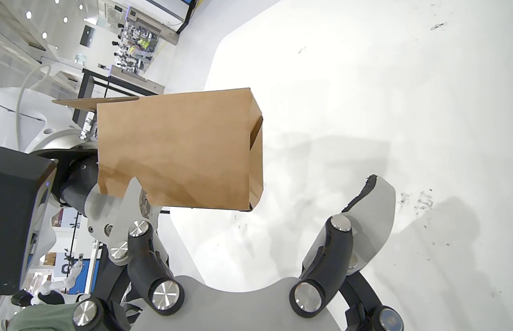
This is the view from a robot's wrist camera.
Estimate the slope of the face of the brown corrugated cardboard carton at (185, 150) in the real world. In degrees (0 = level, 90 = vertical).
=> 44 degrees
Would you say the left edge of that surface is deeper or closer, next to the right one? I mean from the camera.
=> Deeper
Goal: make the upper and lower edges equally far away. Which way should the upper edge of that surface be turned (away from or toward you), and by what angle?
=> Turn it away from me by 2 degrees
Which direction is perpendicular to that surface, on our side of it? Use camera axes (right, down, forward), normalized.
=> (-0.16, 0.10, -0.98)
